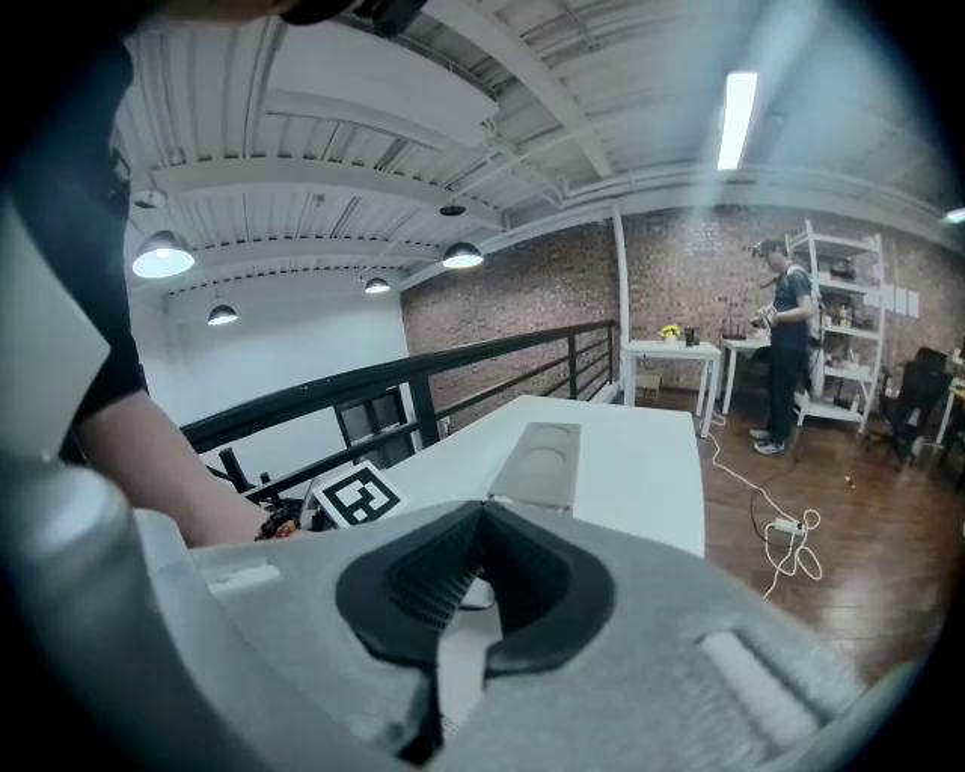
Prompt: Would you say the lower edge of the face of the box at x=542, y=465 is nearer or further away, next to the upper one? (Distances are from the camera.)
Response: Nearer

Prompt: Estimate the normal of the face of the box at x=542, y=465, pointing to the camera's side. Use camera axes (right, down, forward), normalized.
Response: x=-0.10, y=-0.97, z=-0.24

